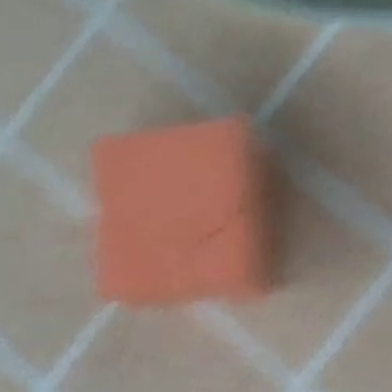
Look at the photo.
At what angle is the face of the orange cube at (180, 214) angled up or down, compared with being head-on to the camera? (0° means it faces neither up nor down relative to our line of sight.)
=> 6° up
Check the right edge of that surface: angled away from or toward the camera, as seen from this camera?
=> toward the camera
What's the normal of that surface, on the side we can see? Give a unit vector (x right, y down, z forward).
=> (-0.19, -0.11, -0.98)
